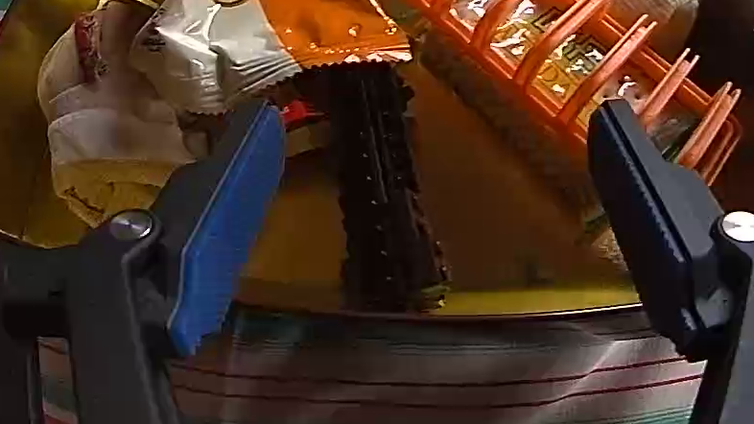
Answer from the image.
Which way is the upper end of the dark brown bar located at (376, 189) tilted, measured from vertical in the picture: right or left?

Left

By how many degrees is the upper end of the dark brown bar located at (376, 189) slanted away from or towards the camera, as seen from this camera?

Away by 25 degrees

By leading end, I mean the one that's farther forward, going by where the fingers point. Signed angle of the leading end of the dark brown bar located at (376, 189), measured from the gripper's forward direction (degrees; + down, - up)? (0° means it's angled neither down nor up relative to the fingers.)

-28

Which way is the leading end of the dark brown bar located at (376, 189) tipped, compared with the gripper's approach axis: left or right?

Left

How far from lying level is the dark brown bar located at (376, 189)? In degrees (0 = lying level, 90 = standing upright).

5 degrees

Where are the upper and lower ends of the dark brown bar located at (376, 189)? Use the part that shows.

(356, 59) and (399, 317)

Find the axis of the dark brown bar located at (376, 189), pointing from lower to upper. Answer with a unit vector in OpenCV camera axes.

[-0.14, -0.92, 0.37]

